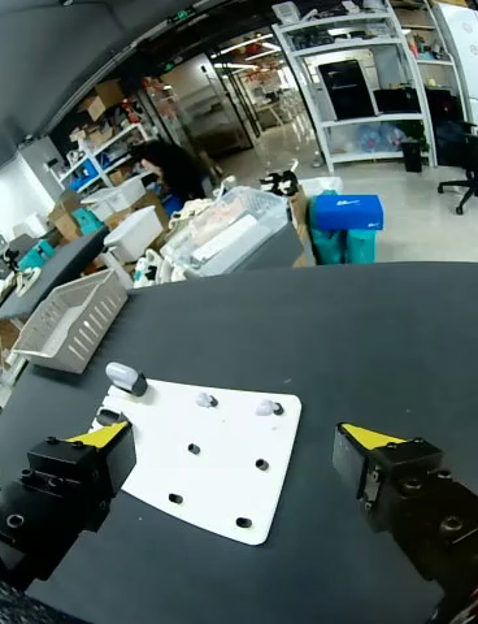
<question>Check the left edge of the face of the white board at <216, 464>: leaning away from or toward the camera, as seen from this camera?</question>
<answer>Away</answer>
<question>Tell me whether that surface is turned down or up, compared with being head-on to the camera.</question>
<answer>Up</answer>
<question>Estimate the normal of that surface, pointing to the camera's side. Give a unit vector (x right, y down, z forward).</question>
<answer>x=-0.38, y=-0.67, z=-0.64</answer>
